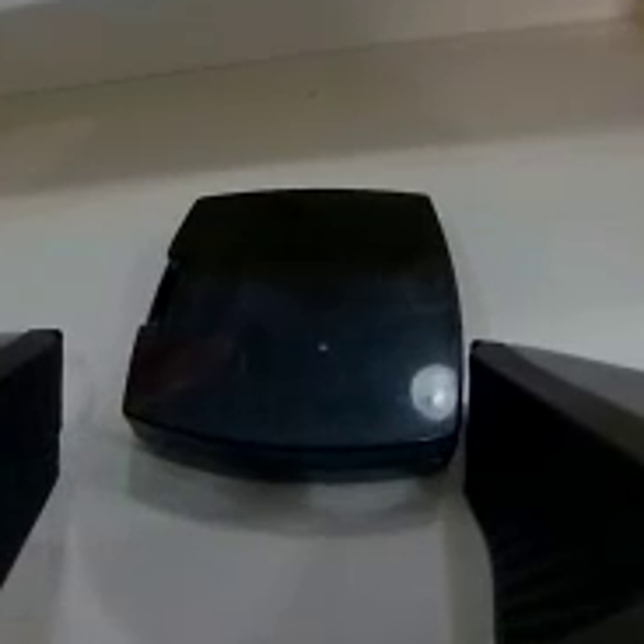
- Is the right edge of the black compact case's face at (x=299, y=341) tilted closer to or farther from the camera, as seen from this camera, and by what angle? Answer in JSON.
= {"direction": "closer", "degrees": 6}
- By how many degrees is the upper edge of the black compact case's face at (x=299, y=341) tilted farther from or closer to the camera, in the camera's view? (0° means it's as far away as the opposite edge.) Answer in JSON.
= {"direction": "farther", "degrees": 31}
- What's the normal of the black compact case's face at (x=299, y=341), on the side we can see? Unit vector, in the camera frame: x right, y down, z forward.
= x=-0.06, y=-0.54, z=-0.84
